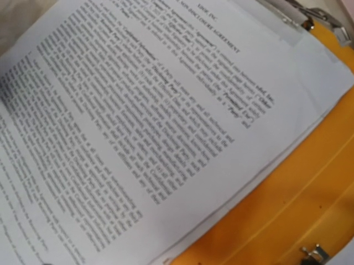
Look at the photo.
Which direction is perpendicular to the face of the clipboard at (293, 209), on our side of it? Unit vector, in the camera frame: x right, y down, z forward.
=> (-0.11, -0.20, -0.97)
